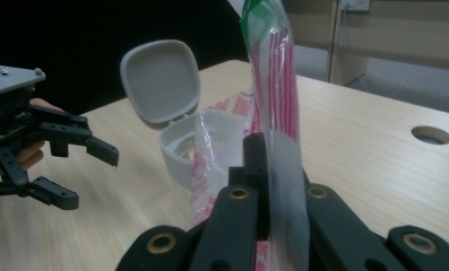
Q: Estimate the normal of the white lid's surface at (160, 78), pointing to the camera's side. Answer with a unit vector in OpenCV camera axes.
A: x=0.64, y=0.37, z=-0.67
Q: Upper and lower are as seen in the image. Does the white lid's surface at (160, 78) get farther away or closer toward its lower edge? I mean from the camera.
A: farther away
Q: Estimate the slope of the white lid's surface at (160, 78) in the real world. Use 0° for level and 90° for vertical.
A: 90 deg
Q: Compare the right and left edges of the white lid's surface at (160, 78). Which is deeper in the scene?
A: right
